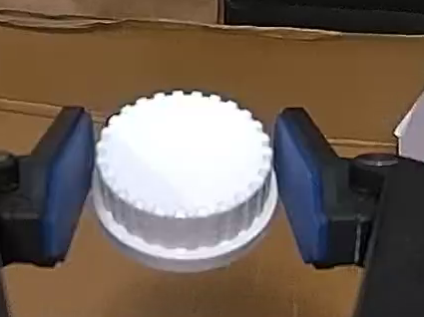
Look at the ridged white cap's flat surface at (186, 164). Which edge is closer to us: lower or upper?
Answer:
Lower.
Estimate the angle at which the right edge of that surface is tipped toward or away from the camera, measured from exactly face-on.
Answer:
3° toward.
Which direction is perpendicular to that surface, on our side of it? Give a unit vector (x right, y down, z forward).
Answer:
(-0.01, -0.71, -0.70)
